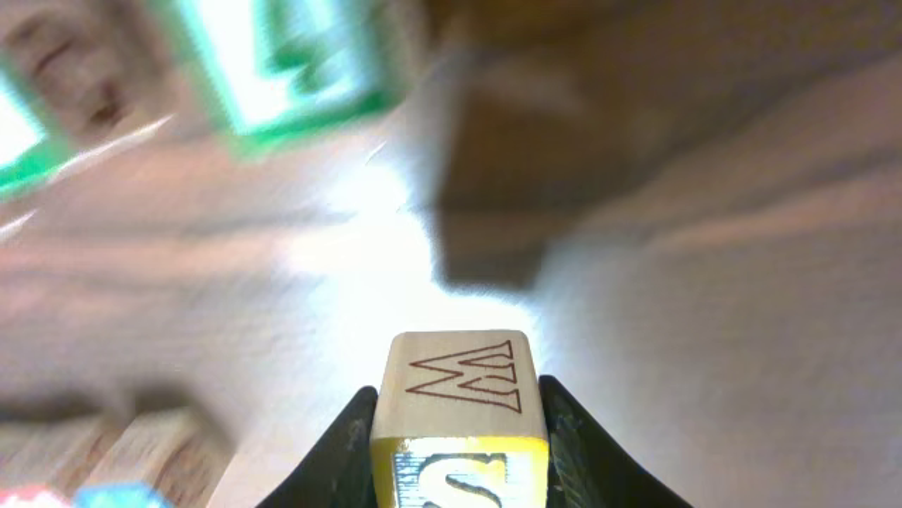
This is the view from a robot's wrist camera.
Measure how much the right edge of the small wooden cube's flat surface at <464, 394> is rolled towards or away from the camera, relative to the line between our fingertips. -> 2 degrees towards the camera
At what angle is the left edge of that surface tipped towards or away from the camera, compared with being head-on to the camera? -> 1 degree away from the camera
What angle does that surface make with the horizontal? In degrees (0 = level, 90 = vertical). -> 86 degrees
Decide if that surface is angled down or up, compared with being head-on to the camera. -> up
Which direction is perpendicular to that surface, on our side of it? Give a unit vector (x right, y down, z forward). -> (-0.03, -0.88, -0.47)
